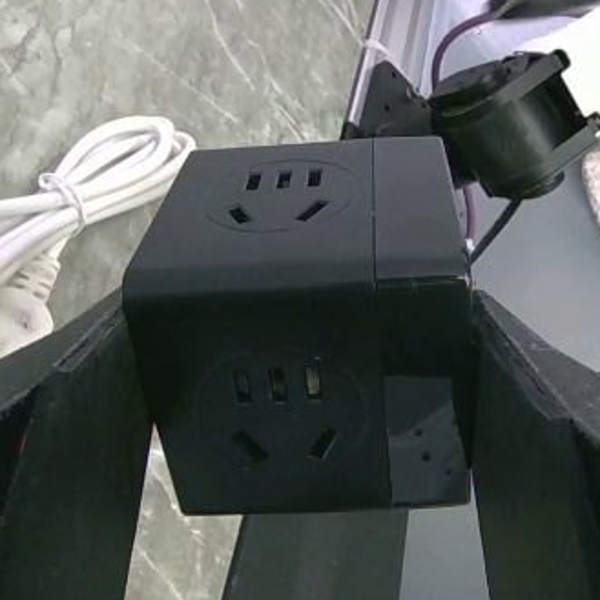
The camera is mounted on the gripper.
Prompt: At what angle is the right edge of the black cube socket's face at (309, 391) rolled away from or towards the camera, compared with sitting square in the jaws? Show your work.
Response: Normal (right, down, forward): x=-0.08, y=0.48, z=-0.87
Line between the fingertips: x=1.00, y=0.02, z=-0.07
Result: towards by 1 degree

